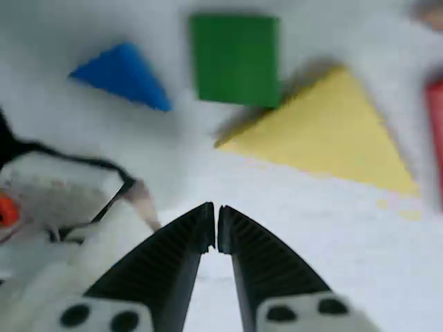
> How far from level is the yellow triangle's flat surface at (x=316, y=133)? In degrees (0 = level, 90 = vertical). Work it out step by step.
Normal (right, down, forward): x=-0.13, y=0.42, z=-0.90
Up: x=-0.11, y=0.42, z=-0.90
Result: 2 deg
